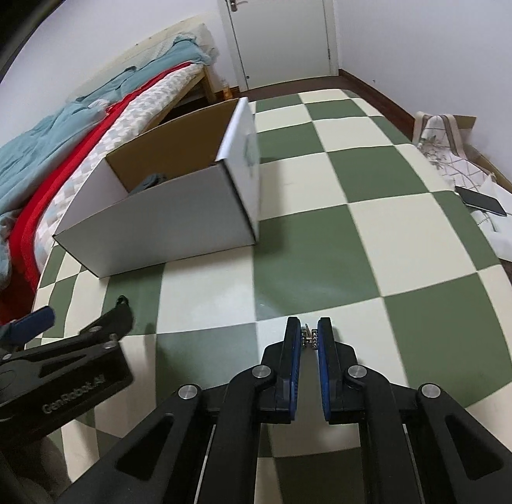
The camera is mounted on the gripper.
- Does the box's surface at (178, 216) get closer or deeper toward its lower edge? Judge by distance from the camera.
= Deeper.
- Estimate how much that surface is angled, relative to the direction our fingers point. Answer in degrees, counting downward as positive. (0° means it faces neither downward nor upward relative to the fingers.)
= 43
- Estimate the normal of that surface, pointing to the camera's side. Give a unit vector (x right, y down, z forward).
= [0.02, 0.81, -0.59]
